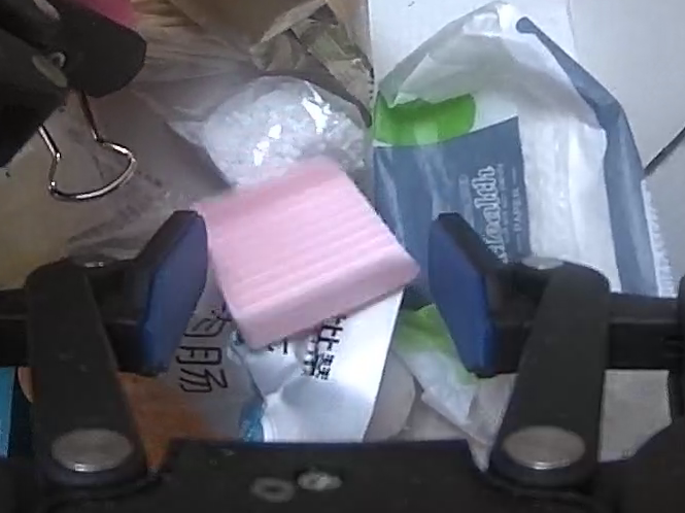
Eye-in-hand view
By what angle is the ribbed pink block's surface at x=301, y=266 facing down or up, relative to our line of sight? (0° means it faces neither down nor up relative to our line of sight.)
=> down by 9°
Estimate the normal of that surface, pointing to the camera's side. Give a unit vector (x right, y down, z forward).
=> x=0.03, y=0.15, z=-0.99
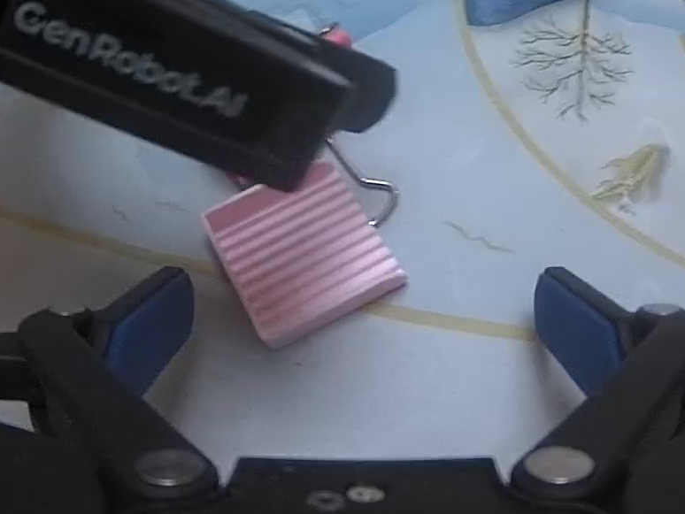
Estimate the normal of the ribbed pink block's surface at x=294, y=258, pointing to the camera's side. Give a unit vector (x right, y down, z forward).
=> x=0.04, y=-0.45, z=-0.89
